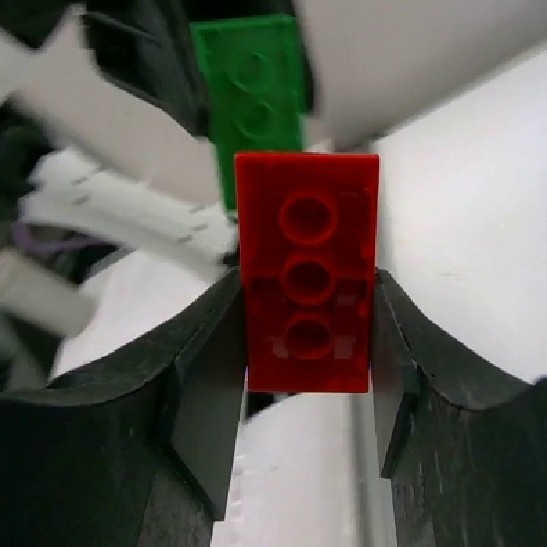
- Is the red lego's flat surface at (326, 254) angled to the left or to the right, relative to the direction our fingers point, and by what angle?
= 1° to the right
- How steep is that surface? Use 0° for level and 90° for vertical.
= 68°
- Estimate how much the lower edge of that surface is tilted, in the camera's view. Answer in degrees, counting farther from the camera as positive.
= 24
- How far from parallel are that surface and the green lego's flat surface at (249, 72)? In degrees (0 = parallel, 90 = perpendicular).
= 17°
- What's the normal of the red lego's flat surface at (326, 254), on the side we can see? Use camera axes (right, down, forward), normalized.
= [-0.10, 0.44, -0.89]
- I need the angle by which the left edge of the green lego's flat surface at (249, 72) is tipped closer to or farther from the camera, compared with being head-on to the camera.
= 6° closer to the camera
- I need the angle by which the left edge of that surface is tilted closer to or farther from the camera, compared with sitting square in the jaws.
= 15° closer to the camera
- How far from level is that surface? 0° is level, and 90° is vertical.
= 71°
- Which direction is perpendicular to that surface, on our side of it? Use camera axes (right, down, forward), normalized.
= [0.15, 0.29, -0.94]
